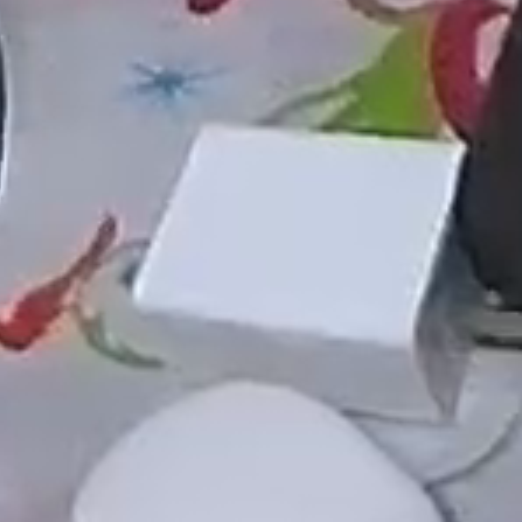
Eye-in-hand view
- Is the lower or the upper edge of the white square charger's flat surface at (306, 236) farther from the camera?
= The upper edge.
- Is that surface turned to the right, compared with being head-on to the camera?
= Nope.
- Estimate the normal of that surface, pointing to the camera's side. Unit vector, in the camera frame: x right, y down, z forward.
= x=-0.26, y=-0.60, z=-0.75
